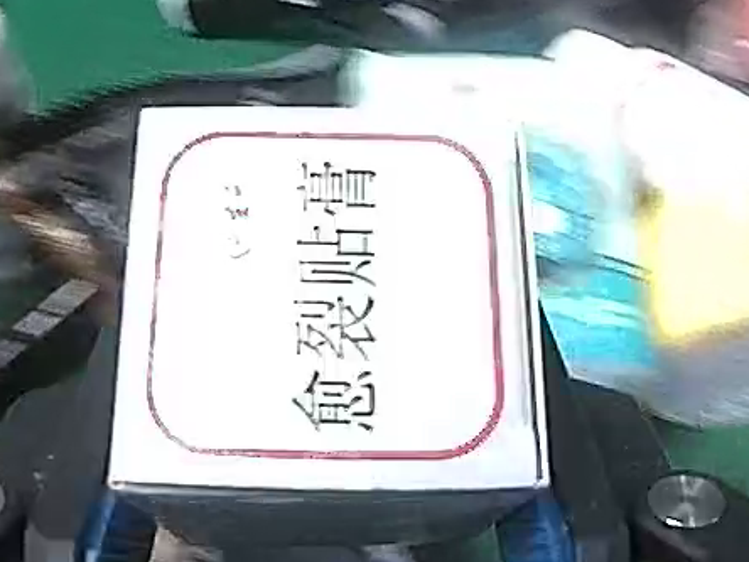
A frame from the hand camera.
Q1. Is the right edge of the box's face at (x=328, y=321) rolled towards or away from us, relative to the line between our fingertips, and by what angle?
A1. 0 degrees

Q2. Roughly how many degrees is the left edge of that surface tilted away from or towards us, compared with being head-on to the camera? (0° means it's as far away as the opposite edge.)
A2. towards us by 1 degree

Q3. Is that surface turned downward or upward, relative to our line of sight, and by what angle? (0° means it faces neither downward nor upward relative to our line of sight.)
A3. upward by 21 degrees

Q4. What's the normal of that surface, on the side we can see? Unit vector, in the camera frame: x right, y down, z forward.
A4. x=0.05, y=-0.39, z=-0.92

